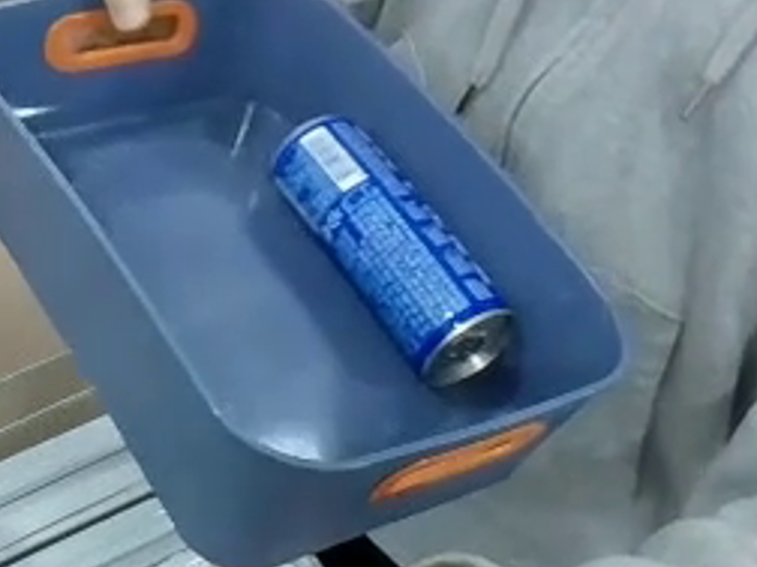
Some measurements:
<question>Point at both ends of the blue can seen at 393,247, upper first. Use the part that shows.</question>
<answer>296,130 and 485,369</answer>
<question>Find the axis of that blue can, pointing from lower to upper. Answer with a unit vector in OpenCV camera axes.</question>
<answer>(-0.53, -0.72, 0.45)</answer>
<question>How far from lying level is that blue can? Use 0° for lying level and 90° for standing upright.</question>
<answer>1 degree.</answer>
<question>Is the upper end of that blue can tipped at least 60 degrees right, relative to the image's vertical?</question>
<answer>No.</answer>
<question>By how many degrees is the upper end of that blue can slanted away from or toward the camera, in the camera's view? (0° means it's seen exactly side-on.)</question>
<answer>Away from the camera by 28 degrees.</answer>
